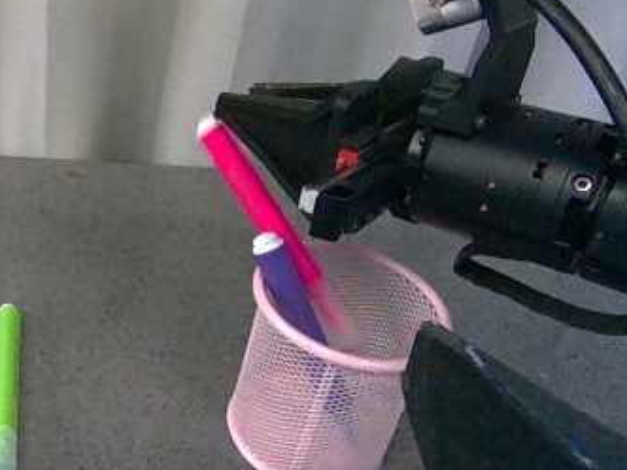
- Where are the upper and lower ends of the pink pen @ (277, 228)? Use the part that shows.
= (202, 119) and (357, 344)
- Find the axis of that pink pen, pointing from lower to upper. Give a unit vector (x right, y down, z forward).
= [-0.37, -0.60, -0.71]
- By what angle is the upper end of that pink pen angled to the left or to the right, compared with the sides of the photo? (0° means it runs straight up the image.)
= To the left by 34 deg.
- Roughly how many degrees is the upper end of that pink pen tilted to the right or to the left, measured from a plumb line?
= To the left by 34 deg.
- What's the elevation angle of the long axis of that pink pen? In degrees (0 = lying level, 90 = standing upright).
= 51 deg.
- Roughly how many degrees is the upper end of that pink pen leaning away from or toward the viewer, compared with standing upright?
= Toward the viewer by 23 deg.
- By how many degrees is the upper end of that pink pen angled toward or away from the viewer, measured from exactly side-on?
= Toward the viewer by 45 deg.
